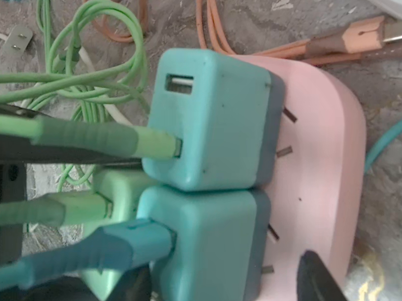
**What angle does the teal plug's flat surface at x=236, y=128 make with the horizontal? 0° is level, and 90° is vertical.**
81°

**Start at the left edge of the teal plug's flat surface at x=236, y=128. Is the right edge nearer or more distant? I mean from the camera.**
more distant

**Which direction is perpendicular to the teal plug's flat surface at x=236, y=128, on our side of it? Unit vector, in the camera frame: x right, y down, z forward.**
[0.63, 0.23, -0.74]

